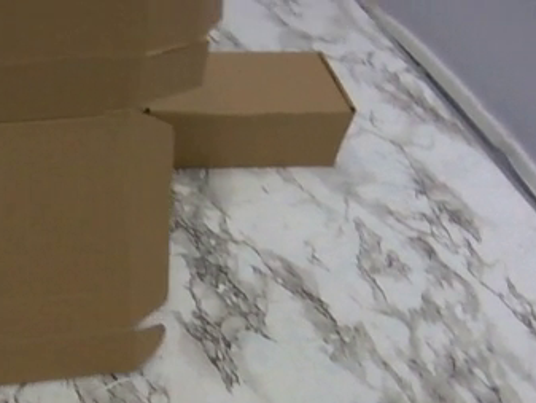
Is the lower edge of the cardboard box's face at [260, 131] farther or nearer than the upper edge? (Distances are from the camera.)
farther
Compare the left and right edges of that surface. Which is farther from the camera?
right
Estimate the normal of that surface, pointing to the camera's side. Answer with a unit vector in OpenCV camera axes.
x=0.31, y=0.58, z=-0.75
